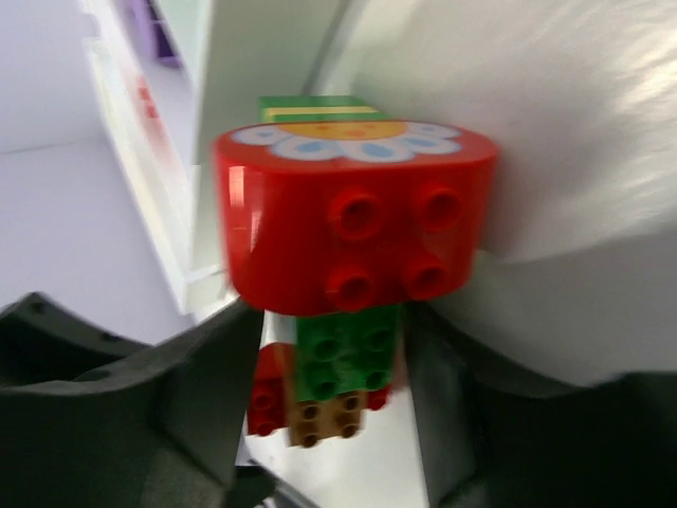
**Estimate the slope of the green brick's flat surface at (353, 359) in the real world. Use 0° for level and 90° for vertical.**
71 deg

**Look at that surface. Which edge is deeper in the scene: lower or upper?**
lower

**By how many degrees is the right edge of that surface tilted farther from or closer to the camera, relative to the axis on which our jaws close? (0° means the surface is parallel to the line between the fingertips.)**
16 deg farther

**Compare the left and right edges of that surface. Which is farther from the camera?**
right

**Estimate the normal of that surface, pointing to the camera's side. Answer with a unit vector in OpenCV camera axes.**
(0.25, 0.49, -0.83)

